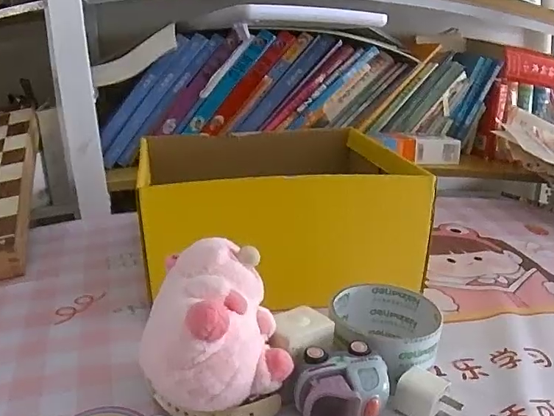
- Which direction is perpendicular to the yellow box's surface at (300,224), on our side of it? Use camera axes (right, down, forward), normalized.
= (0.20, 0.32, -0.92)
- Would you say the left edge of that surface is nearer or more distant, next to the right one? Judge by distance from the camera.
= nearer
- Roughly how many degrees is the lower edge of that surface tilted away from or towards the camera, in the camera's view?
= 21° away from the camera
